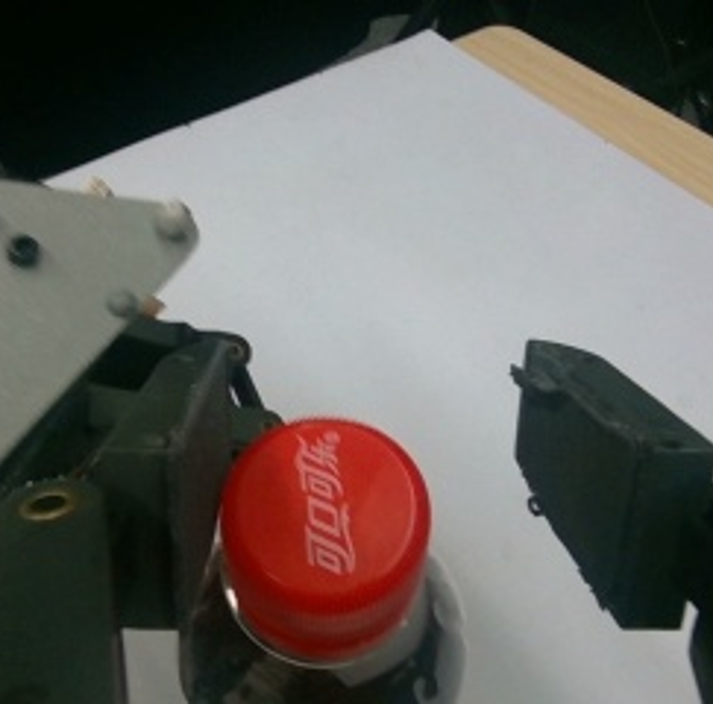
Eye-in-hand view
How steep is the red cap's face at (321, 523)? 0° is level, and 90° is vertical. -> 7 degrees
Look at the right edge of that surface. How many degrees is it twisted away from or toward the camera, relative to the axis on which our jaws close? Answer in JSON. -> {"direction": "none", "degrees": 0}
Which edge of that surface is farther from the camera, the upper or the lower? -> upper
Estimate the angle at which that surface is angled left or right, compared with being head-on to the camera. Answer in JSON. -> {"direction": "none", "degrees": 0}
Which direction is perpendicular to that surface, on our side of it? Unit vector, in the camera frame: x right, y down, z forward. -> [0.05, -0.69, -0.72]
